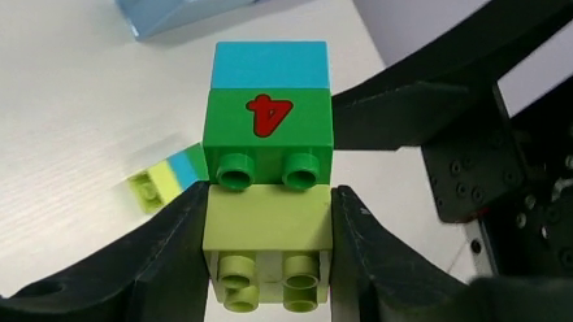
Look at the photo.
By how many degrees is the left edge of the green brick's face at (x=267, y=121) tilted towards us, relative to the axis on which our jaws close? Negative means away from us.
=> -1
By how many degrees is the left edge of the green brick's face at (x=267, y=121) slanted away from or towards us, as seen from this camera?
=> 4 deg away
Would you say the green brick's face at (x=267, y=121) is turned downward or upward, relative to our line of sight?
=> up
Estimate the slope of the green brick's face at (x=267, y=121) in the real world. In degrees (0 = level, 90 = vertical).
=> 47 deg
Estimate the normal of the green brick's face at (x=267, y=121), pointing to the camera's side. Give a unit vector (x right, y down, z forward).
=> (-0.03, -0.55, -0.84)
